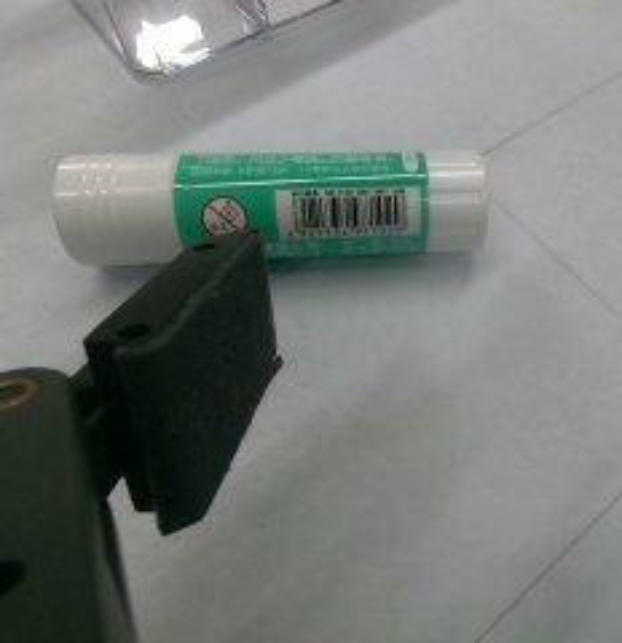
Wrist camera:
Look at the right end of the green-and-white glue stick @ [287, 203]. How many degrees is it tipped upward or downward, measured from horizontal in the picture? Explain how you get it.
Ends: right [486, 204]; left [52, 202]
Result: 0 deg
